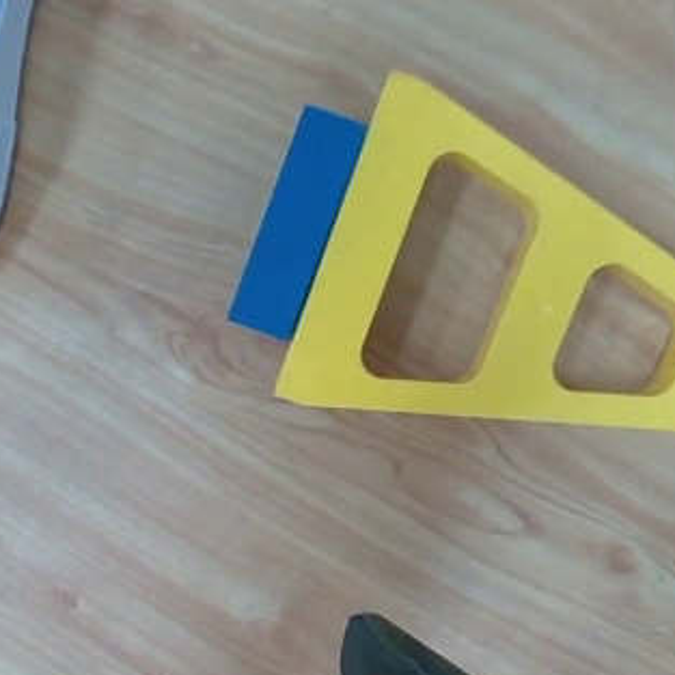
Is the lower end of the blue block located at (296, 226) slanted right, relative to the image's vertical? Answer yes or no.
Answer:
No.
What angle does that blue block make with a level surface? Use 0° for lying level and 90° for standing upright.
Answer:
1°.
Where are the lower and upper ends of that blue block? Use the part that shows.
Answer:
(255, 330) and (340, 115)
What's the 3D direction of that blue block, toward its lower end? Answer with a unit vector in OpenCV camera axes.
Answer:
[-0.37, 0.93, -0.04]
